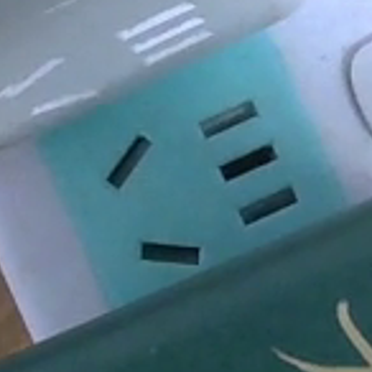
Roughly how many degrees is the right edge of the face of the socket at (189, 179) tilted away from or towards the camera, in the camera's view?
6° towards the camera
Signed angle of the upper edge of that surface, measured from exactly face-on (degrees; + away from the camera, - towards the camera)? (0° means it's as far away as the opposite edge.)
2
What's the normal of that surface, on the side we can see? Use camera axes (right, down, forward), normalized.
x=-0.12, y=-0.03, z=-0.99
